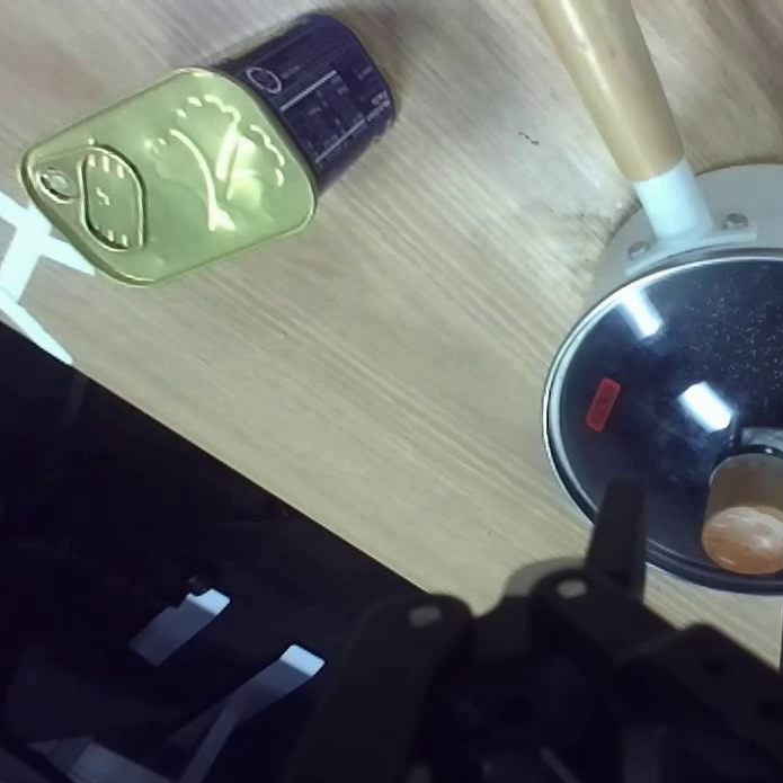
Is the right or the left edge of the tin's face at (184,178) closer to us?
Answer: Right.
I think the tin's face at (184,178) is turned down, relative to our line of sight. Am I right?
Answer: Yes.
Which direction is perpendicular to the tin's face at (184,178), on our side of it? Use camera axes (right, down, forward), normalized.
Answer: [-0.43, 0.56, -0.70]
